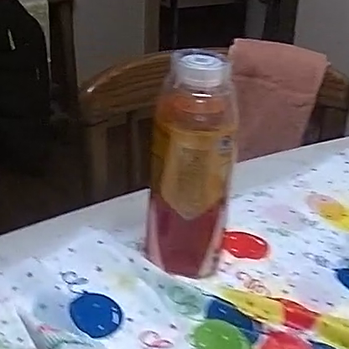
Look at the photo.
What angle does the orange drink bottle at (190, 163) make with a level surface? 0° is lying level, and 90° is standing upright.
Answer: 83°
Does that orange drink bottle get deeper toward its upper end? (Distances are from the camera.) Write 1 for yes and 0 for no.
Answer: 0
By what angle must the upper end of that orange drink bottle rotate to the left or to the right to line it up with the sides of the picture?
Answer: turn it 7° left
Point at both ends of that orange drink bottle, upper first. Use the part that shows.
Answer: (202, 51) and (176, 276)
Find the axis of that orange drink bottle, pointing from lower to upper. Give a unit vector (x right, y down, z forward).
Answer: (0.10, -0.92, -0.38)
